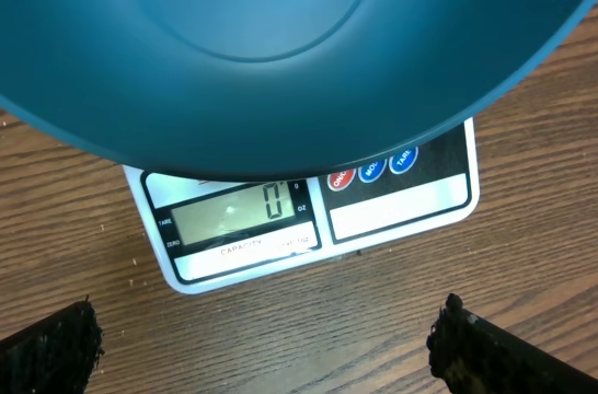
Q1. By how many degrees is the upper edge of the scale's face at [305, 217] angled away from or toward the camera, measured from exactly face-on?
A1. toward the camera by 17 degrees

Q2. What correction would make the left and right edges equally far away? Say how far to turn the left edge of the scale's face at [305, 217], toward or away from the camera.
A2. turn it away from the camera by 10 degrees

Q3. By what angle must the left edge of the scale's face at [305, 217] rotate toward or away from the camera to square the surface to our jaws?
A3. turn it away from the camera by 5 degrees

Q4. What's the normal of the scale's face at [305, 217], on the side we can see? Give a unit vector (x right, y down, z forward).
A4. x=0.15, y=0.23, z=-0.96

